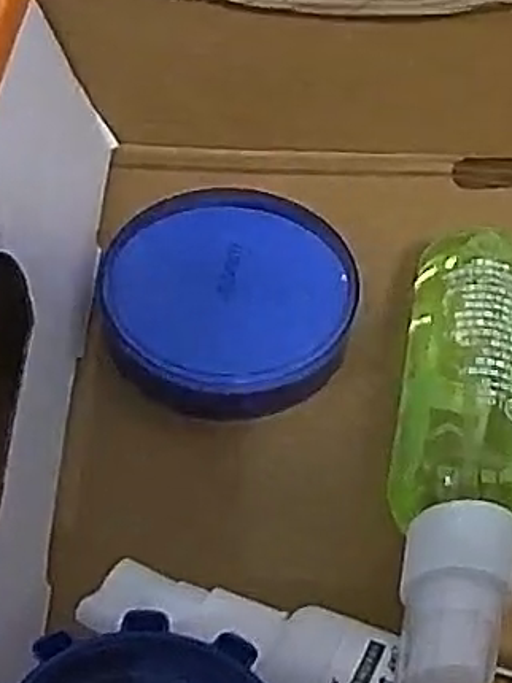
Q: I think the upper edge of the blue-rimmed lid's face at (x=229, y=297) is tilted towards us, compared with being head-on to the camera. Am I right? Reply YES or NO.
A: NO
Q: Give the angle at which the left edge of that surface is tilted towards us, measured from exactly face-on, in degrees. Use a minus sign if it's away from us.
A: 2
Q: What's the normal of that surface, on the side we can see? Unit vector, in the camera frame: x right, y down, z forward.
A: [0.04, -0.56, -0.83]
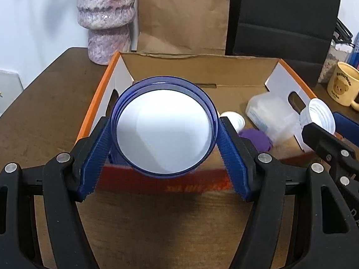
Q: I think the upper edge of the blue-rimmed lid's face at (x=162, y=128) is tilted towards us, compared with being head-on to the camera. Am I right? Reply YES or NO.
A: NO
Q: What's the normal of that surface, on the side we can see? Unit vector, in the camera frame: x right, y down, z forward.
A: [0.00, -0.19, -0.98]
